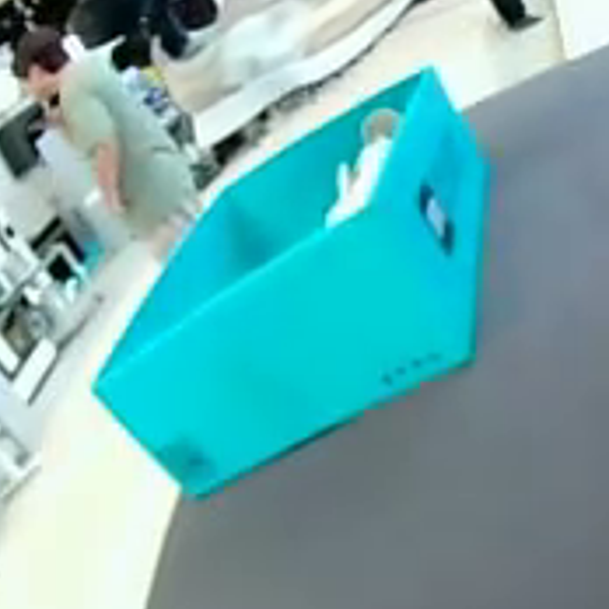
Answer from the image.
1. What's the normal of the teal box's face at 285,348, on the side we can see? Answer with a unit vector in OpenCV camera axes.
x=-0.19, y=0.55, z=-0.81
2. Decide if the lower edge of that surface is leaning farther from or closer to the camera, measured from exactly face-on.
Farther from the camera.
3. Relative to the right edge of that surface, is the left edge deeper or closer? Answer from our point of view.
Deeper.
